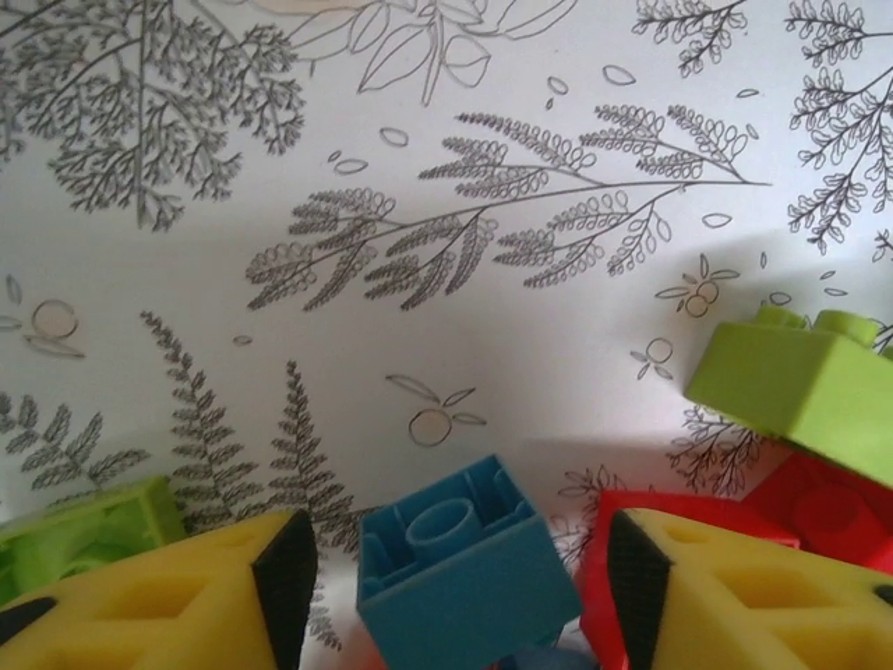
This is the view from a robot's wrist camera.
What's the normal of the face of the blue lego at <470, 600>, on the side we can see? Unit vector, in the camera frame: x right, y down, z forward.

[0.12, 0.07, -0.99]

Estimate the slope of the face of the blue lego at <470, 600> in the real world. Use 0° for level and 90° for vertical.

2 degrees

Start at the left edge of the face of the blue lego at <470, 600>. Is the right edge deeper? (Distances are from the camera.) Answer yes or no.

yes

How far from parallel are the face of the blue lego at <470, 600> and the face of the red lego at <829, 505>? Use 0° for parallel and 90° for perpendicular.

88 degrees

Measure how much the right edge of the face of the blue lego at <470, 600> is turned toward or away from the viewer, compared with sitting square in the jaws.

8 degrees away

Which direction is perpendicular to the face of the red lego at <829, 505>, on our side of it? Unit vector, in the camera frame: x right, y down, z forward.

[-0.68, -0.72, -0.16]

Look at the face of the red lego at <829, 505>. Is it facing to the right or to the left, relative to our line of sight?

left

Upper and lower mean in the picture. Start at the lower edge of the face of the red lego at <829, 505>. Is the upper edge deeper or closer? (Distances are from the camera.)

deeper

